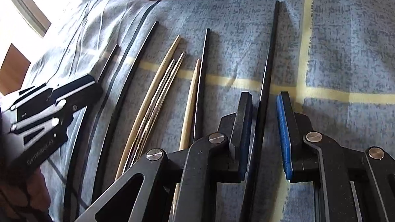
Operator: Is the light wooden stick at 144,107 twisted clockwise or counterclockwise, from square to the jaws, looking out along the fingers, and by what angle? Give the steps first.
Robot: Ends: upper 180,35; lower 117,180
Axis, lower to upper (right, down, forward): (0.39, -0.92, 0.12)
Fingers: (0.29, -0.53, 0.80)
Result: 23° clockwise
